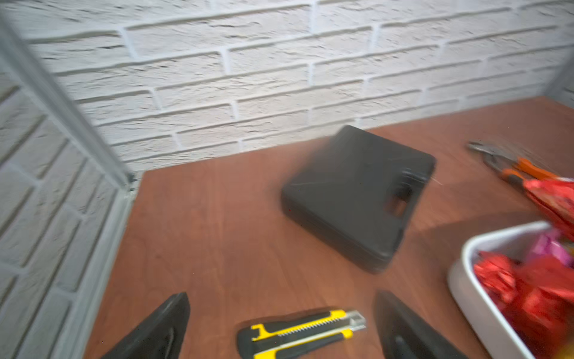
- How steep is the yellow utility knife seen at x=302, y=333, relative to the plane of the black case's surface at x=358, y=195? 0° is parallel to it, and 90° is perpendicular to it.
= 4°.
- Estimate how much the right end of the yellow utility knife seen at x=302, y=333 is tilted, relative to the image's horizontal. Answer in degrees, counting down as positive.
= -11
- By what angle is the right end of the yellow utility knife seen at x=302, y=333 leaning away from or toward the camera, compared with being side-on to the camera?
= 5° away from the camera.
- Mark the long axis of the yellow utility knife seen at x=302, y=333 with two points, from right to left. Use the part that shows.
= x=365, y=320 and x=237, y=346
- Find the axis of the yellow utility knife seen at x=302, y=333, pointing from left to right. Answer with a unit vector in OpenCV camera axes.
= x=0.99, y=-0.12, z=0.11
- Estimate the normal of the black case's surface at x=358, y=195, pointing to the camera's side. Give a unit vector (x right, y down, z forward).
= x=-0.07, y=-0.68, z=-0.73
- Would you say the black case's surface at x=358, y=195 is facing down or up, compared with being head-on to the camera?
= Up.
